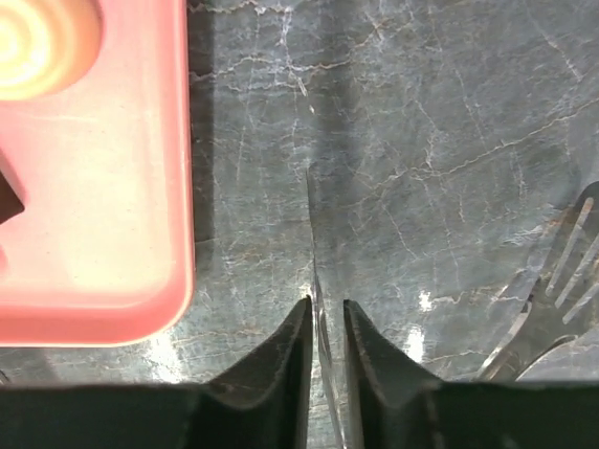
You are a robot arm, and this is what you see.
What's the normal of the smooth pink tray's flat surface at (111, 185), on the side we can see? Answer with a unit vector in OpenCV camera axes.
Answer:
x=0.07, y=0.52, z=-0.85
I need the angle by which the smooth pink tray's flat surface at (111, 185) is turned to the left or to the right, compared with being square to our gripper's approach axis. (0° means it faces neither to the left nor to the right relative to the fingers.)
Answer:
to the right by 8 degrees
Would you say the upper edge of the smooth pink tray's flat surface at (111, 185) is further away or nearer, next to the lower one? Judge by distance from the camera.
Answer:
nearer
